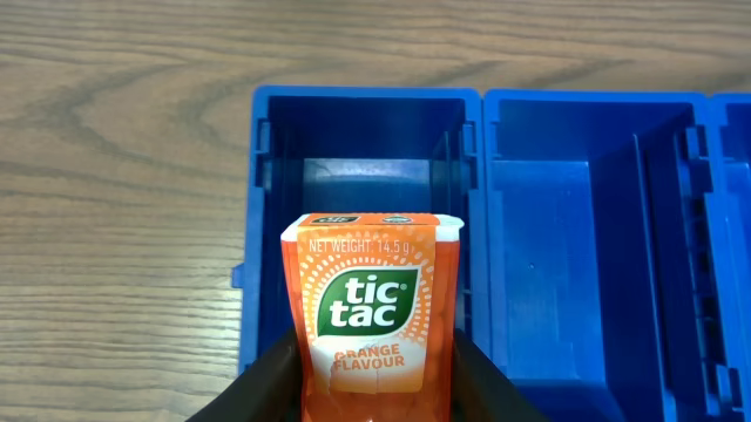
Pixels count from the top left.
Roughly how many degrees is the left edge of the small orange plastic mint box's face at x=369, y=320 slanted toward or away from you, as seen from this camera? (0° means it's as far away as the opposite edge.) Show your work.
Normal (right, down, forward): x=-0.02, y=0.16, z=-0.99
Result: Away by 2 degrees
